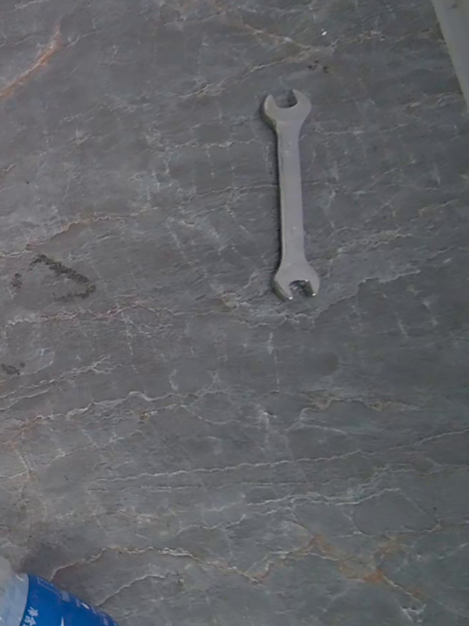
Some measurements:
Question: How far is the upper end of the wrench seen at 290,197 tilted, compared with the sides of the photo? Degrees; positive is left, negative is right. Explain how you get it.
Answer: Ends: upper 287,88; lower 293,299
Result: 2

